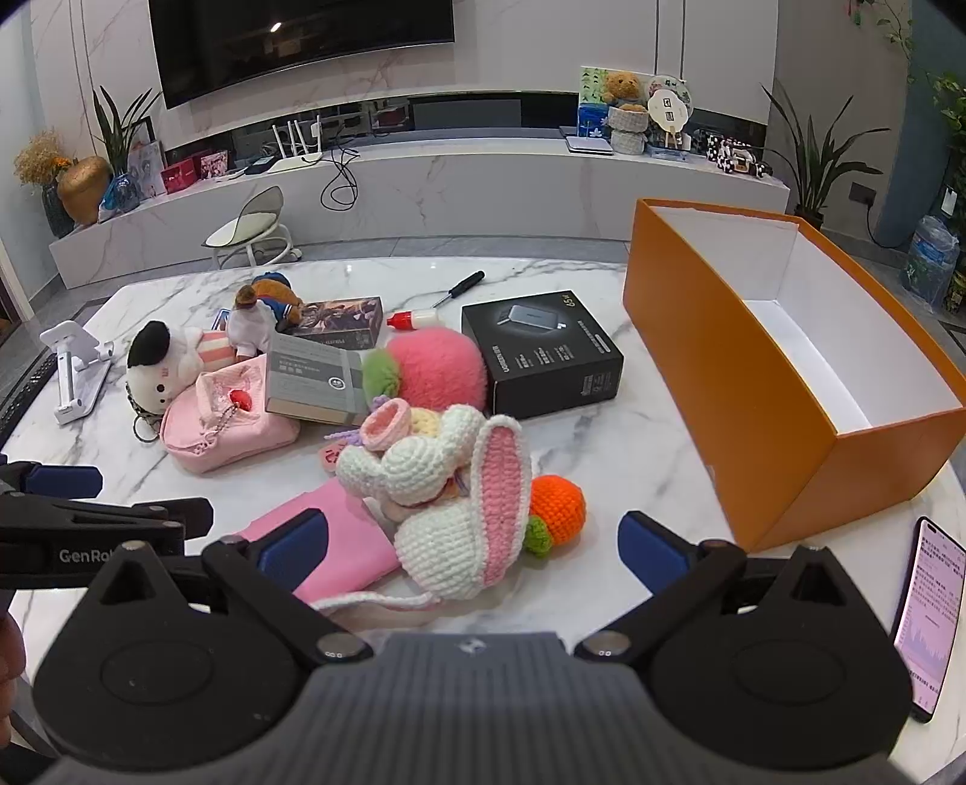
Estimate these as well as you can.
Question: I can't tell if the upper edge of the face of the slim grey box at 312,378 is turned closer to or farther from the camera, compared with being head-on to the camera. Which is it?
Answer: farther from the camera

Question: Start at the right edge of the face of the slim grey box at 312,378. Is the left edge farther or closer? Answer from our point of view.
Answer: closer

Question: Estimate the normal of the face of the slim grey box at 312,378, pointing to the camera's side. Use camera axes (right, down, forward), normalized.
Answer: [0.50, -0.73, -0.47]

